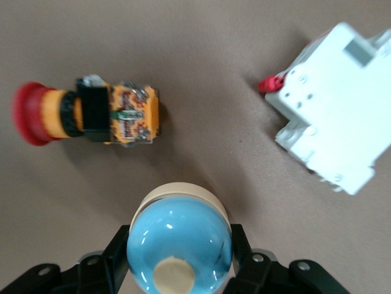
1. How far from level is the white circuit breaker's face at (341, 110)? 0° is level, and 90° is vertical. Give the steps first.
Normal (right, down, forward): x=-0.09, y=0.18, z=-0.98
Up: x=-0.08, y=0.18, z=-0.98
Result: 0 degrees.
